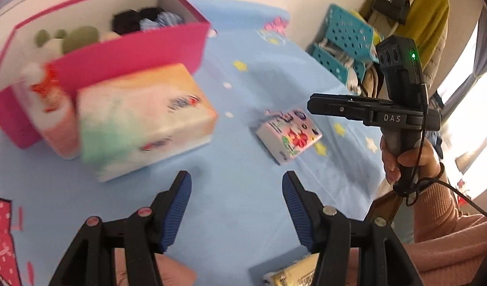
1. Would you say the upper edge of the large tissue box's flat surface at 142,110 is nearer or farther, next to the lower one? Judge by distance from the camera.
farther
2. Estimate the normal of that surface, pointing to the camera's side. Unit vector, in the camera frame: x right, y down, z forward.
[0.29, -0.44, -0.85]
